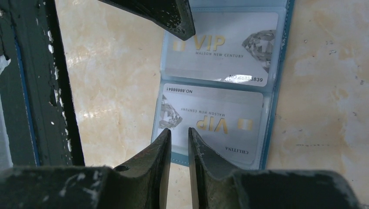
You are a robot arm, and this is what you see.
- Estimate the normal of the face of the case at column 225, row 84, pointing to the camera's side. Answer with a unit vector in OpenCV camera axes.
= (-0.35, 0.08, -0.93)
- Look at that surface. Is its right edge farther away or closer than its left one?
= Closer
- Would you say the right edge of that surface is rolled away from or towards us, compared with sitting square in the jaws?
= Towards
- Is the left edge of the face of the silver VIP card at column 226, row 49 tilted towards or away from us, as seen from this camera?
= Away
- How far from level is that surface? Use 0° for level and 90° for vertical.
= 1 degree
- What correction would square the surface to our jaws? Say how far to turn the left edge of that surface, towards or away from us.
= Turn it 21 degrees towards us
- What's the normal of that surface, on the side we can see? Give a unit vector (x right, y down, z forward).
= (-0.36, 0.07, -0.93)
